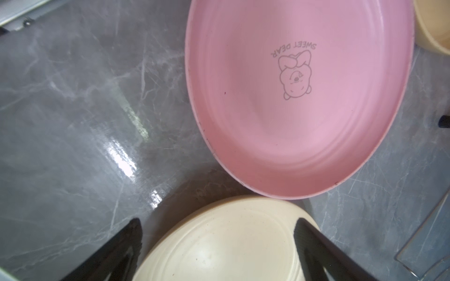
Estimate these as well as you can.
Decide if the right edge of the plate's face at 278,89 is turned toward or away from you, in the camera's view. away
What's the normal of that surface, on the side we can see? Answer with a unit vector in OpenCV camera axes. (0.28, 0.22, -0.93)
